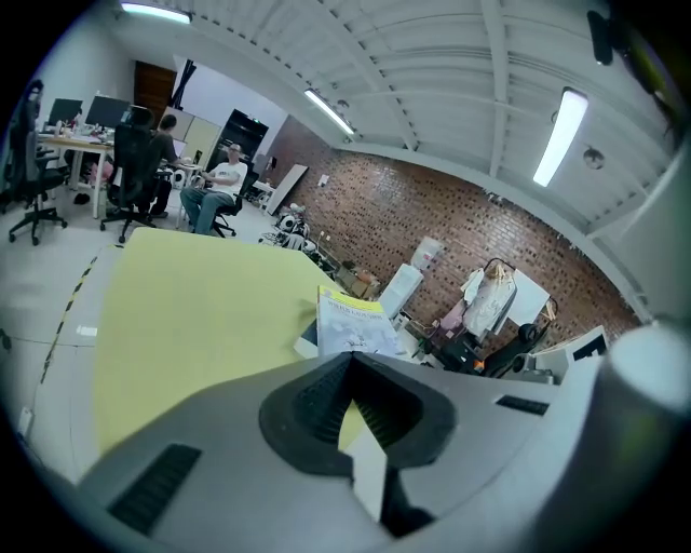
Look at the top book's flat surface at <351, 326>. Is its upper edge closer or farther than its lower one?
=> farther
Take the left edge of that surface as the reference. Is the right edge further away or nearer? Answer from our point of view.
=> further away
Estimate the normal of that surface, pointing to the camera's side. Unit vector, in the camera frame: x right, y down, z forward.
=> x=0.45, y=-0.81, z=-0.37
